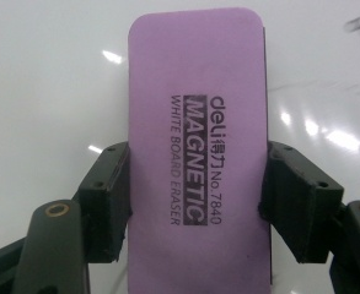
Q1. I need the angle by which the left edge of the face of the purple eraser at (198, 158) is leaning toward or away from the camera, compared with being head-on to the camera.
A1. Away by 2 deg

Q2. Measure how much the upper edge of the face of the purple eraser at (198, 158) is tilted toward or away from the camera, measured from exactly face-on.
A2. Toward by 5 deg

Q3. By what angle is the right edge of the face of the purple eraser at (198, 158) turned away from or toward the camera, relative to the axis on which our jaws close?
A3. Toward by 8 deg

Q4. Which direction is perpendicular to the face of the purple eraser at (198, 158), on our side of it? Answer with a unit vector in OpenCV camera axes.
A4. x=-0.10, y=0.04, z=-0.99

